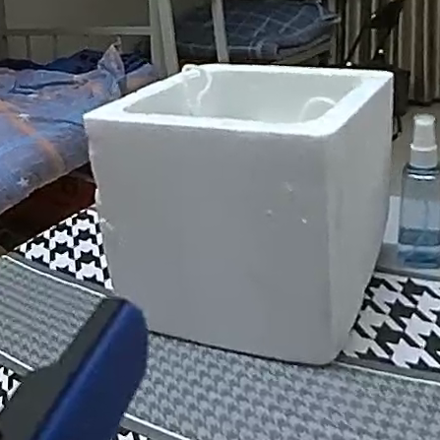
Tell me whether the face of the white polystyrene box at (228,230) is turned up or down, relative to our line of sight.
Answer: Down.
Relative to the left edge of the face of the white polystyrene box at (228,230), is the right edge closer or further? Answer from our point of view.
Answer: Closer.
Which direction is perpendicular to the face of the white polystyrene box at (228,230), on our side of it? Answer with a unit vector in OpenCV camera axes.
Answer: [-0.44, 0.41, -0.80]
